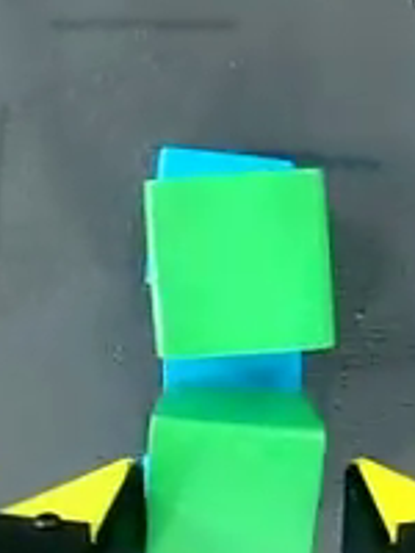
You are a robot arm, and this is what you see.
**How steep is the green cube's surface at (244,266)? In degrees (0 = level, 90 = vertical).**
1 deg

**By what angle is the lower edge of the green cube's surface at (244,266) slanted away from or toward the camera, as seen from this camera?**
2 deg away from the camera

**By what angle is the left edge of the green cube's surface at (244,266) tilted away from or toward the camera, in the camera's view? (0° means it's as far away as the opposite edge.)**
0 deg

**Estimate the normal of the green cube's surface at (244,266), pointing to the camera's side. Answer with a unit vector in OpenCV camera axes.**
x=-0.07, y=0.05, z=-1.00

